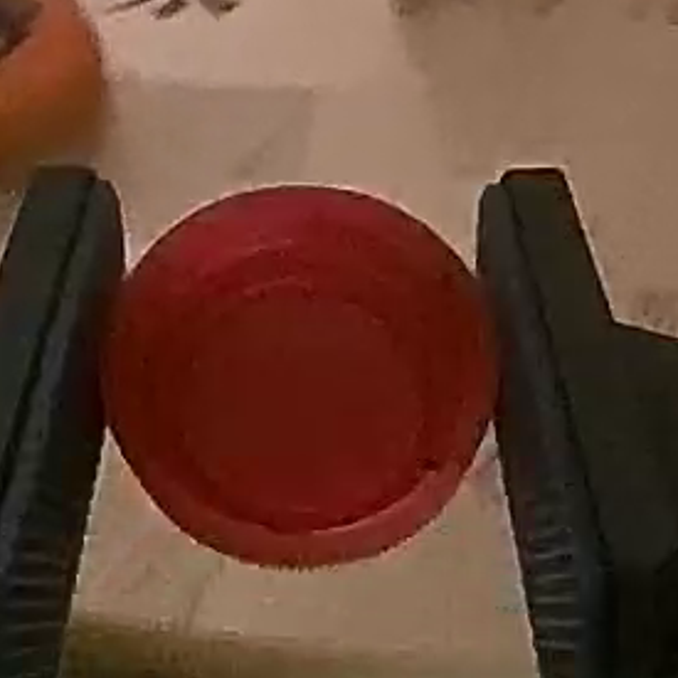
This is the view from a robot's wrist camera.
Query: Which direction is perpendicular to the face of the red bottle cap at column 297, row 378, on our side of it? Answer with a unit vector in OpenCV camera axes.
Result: (0.00, -0.18, -0.98)
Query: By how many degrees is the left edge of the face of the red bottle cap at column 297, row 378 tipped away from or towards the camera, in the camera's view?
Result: 2° away
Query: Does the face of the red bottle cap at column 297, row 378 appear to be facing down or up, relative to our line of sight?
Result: up
